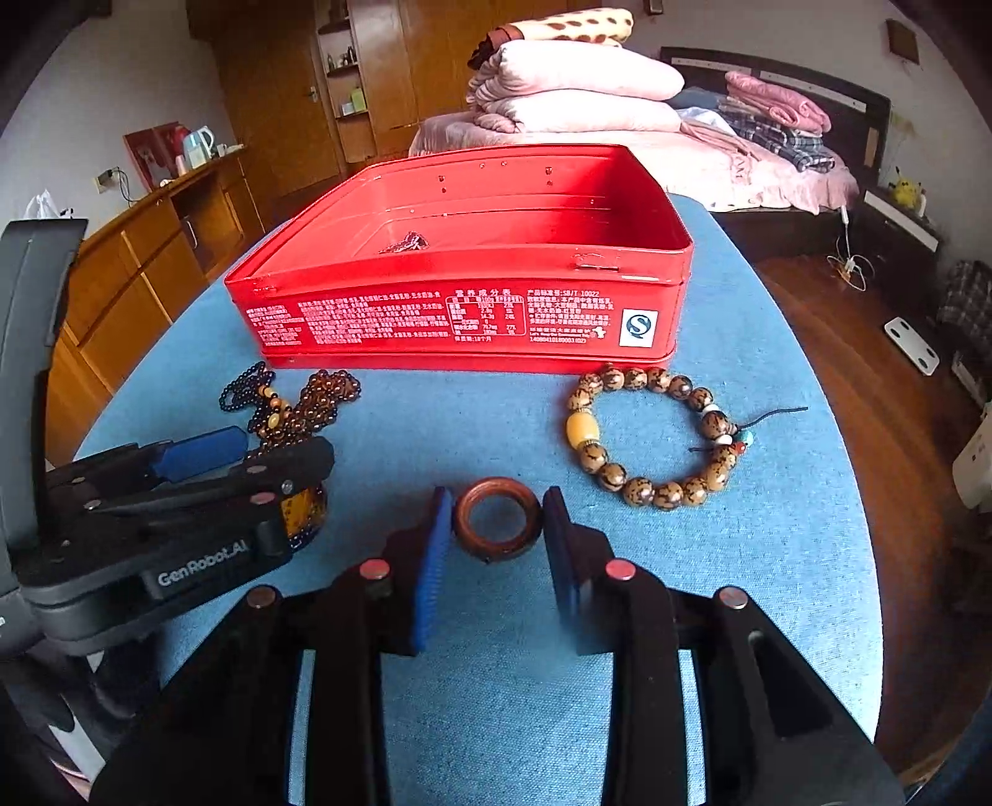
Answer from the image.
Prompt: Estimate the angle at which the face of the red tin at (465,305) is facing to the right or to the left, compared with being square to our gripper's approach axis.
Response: to the left by 11 degrees

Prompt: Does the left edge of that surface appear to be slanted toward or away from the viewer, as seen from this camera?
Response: away from the viewer

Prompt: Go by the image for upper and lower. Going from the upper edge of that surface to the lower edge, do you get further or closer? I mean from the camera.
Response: further

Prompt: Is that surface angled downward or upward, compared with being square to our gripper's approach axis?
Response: downward

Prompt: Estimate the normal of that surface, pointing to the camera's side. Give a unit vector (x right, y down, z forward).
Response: x=-0.16, y=0.75, z=-0.64

